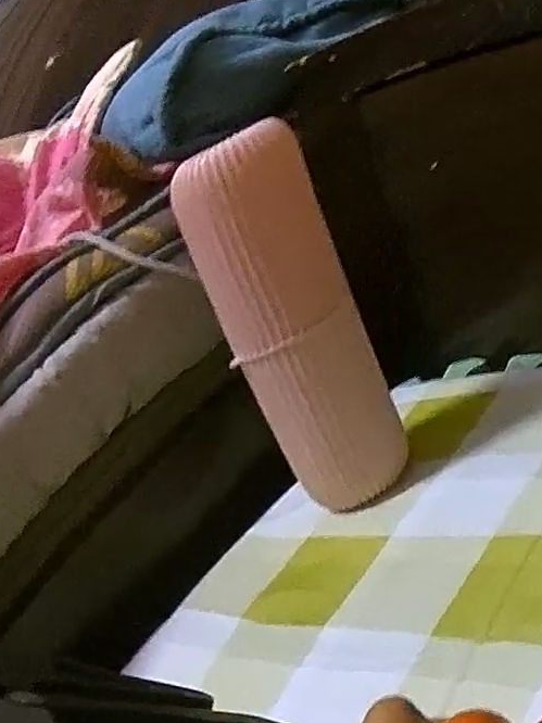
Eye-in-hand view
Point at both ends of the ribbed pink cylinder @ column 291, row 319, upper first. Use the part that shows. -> column 226, row 138 and column 371, row 498
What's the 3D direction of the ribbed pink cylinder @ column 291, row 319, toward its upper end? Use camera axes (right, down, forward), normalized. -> (-0.44, -0.86, -0.26)
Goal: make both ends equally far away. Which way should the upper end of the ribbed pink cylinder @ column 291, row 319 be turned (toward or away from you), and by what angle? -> turn it 14 degrees away from me
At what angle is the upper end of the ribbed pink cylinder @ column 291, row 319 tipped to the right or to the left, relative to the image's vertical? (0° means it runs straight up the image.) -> 22 degrees left
